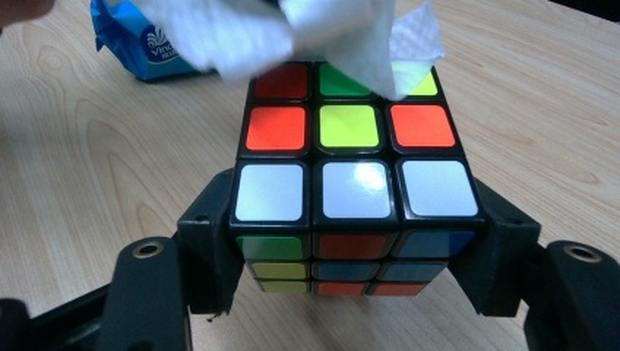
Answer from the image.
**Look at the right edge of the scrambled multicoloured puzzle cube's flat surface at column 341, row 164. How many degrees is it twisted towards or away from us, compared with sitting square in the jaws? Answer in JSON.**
{"direction": "towards", "degrees": 2}

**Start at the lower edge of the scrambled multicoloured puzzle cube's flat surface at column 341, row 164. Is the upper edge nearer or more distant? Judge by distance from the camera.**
More distant

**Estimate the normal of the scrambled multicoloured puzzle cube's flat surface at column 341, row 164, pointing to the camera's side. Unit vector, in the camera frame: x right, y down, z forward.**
[-0.02, -0.55, -0.84]

